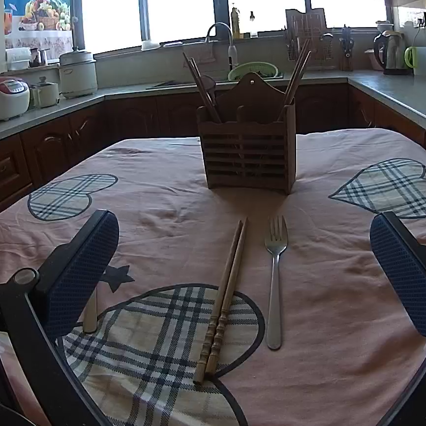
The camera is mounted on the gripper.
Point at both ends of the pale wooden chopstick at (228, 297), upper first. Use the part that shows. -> (246, 218) and (209, 374)
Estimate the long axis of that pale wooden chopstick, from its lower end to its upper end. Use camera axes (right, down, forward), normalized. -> (0.21, -0.51, 0.83)
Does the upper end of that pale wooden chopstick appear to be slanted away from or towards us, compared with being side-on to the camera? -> away from us
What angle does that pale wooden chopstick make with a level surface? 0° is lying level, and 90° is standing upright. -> 1 degree
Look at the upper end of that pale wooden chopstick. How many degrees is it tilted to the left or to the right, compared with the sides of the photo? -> 13 degrees to the right
